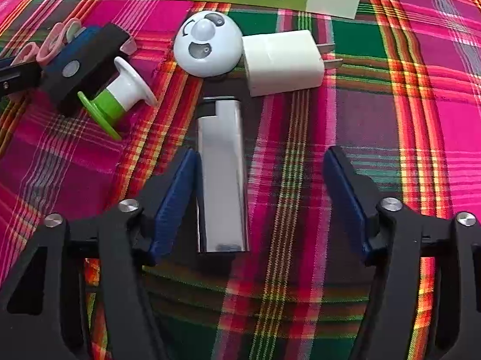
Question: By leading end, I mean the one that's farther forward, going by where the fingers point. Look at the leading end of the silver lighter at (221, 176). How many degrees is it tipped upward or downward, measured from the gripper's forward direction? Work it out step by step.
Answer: Ends: upper (222, 99); lower (222, 253)
Axis, lower to upper (right, down, forward): (-0.02, -0.97, 0.26)
Fingers: (0.05, -0.58, 0.81)
Result: upward by 40°

